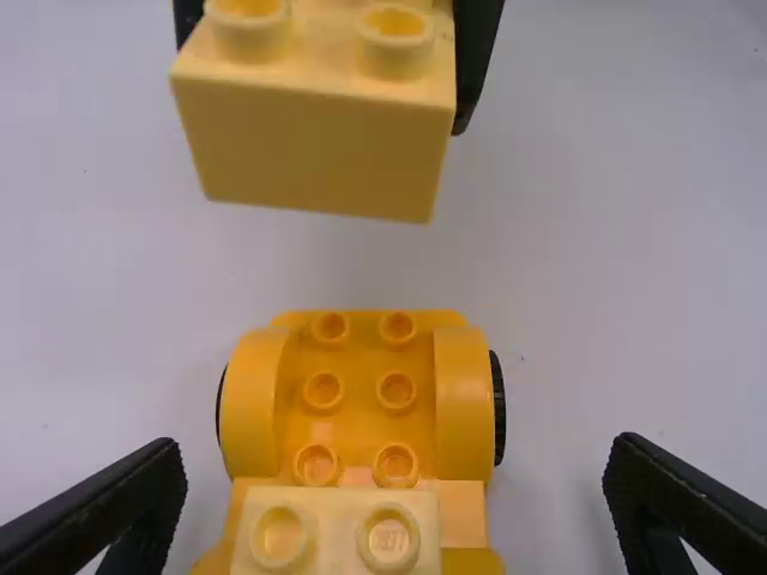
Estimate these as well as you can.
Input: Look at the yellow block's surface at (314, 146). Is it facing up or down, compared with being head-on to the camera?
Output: down
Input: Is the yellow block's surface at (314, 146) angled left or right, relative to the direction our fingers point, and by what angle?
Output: left by 2°
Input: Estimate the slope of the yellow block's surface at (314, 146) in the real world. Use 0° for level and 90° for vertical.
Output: 87°
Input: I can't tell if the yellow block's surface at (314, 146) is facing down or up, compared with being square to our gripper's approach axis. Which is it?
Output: down
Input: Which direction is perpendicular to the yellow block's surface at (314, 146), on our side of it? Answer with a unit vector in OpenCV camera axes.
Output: (-0.05, 0.77, -0.63)
